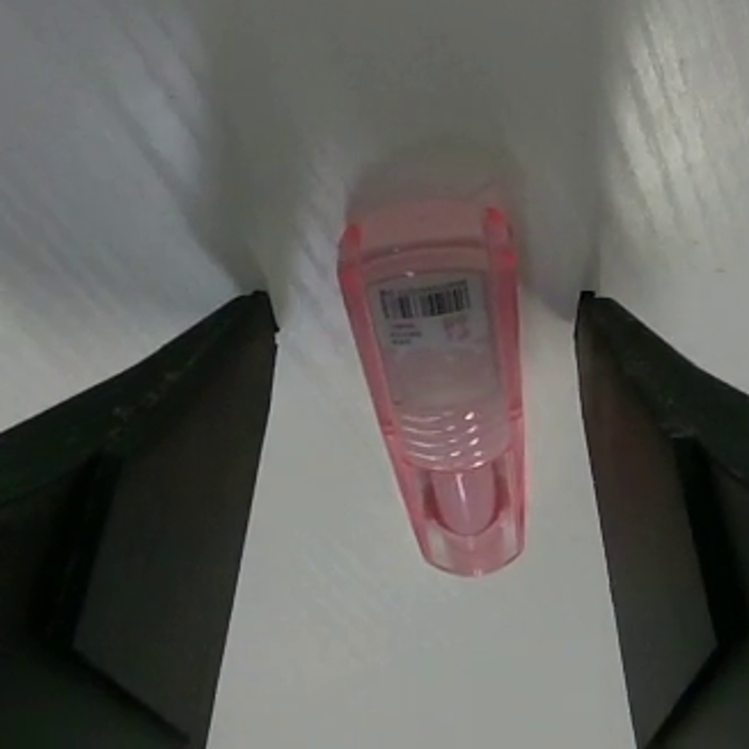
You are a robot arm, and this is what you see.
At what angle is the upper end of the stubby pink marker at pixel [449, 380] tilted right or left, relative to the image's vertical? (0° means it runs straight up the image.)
8° left
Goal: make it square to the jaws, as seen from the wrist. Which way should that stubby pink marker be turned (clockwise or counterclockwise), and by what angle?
turn it 5° clockwise
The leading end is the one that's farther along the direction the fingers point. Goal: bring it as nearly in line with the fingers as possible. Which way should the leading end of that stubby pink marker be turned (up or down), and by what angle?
turn it 74° down
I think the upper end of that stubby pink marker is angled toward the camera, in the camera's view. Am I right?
yes
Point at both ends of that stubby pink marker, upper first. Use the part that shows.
[423, 199] and [476, 575]
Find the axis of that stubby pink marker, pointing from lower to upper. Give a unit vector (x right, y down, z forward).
[-0.15, -0.71, -0.69]
